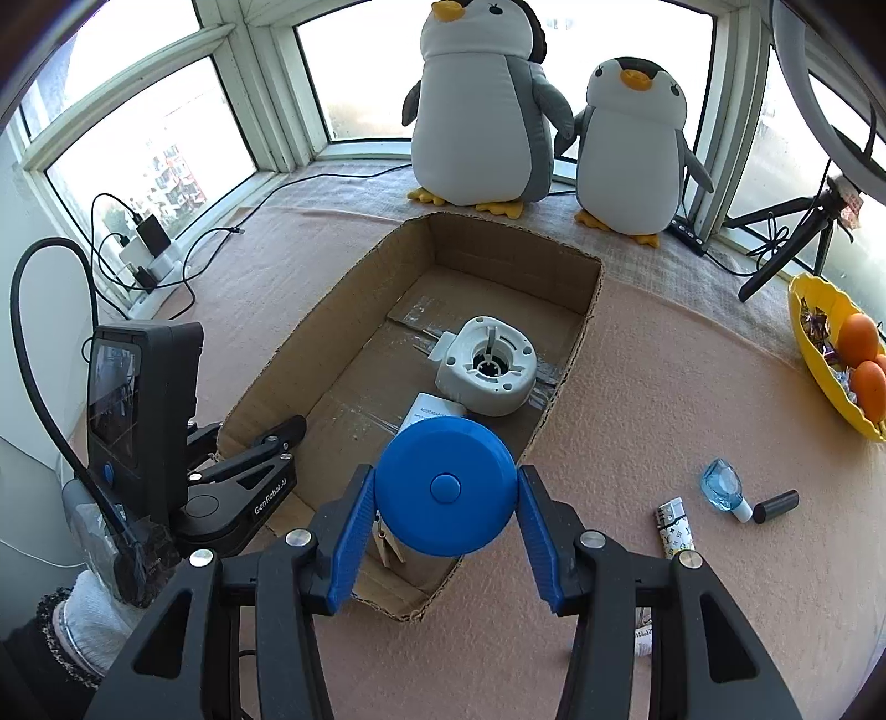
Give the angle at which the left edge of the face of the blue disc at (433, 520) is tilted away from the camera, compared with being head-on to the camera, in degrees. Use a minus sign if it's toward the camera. 4
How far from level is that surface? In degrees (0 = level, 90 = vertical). 20°
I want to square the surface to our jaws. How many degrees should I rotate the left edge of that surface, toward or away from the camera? turn it toward the camera by 2°
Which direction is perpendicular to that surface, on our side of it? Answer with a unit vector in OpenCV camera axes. [-0.04, -0.25, -0.97]
